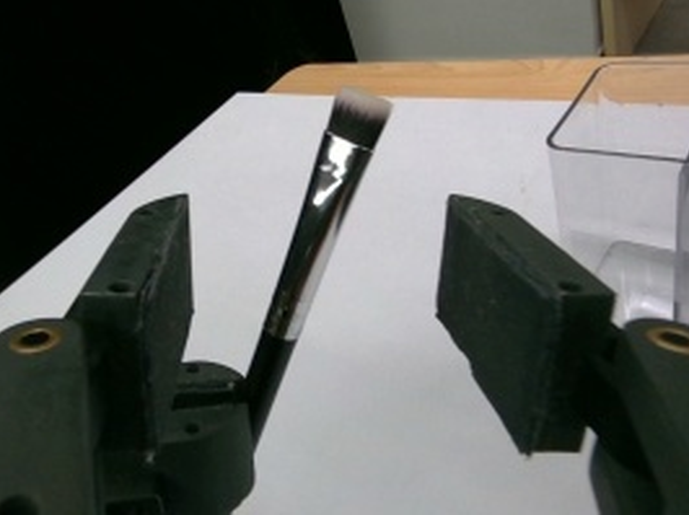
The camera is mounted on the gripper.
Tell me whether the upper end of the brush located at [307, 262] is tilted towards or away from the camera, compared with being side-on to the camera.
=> Towards.
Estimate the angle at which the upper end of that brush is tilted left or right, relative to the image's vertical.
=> 19 degrees right.
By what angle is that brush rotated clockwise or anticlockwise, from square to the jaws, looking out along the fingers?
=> 16 degrees clockwise.
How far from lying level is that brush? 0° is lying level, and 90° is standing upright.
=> 50 degrees.
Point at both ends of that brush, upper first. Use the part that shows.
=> [366, 92] and [244, 439]
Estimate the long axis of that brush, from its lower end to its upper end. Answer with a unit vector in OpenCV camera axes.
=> x=0.33, y=-0.86, z=-0.38
